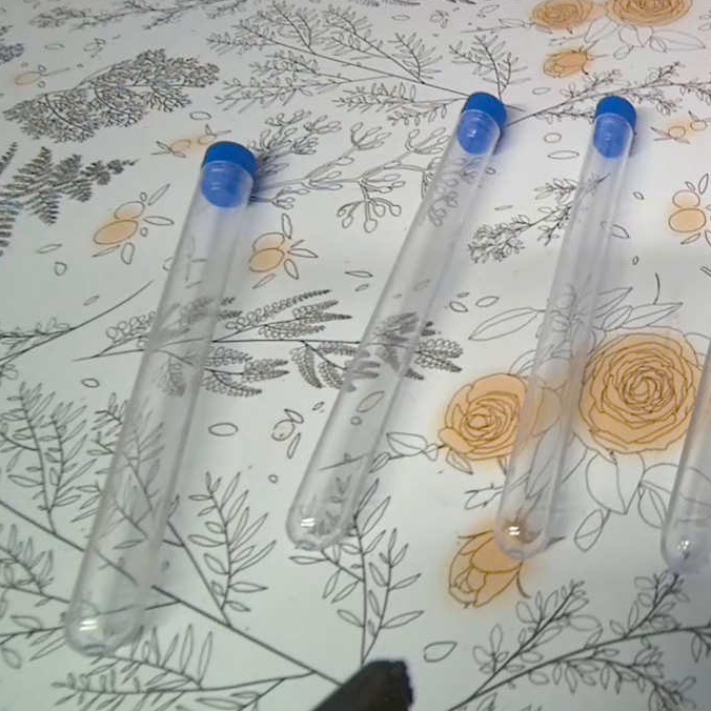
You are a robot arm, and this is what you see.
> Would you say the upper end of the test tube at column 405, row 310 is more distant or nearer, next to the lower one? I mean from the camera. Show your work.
Ends: upper column 492, row 95; lower column 308, row 550
Axis, lower to upper (right, down, forward): x=0.32, y=-0.81, z=0.49
Result: more distant
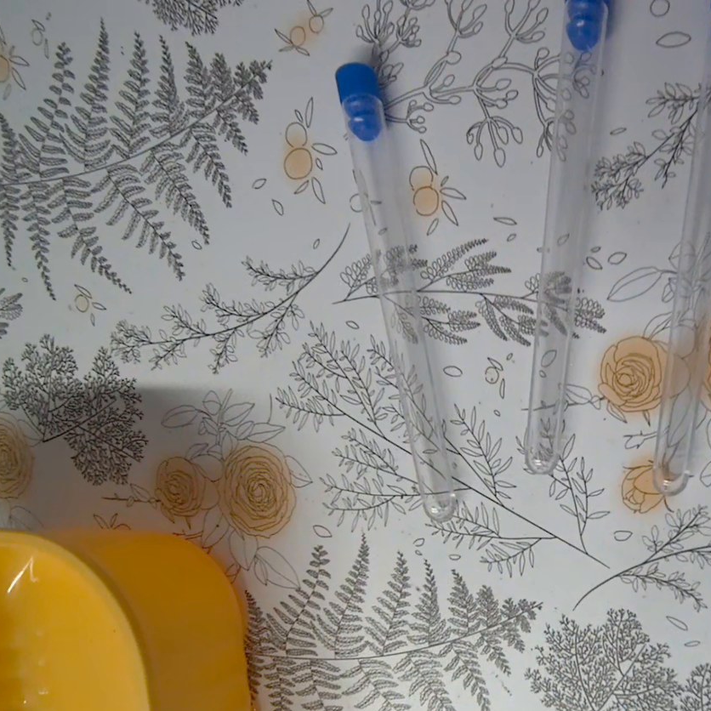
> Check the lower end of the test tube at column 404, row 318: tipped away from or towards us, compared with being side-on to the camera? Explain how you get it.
Ends: lower column 443, row 520; upper column 355, row 62
Axis, upper to lower (right, down, forward): x=0.17, y=0.96, z=-0.21
Result: towards
